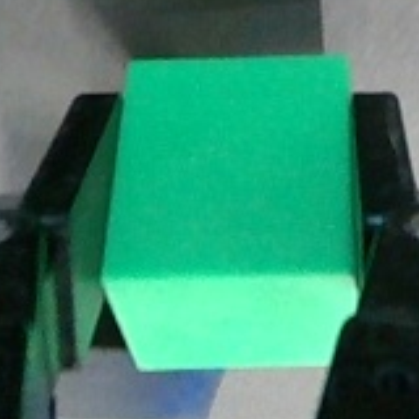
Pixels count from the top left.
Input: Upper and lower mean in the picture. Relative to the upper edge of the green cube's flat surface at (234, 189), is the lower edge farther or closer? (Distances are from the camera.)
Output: Closer.
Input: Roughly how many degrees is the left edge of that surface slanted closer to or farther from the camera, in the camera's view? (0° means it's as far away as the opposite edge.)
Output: 4° farther.
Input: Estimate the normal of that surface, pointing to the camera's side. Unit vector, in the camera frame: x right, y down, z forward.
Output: x=-0.07, y=-0.45, z=-0.89
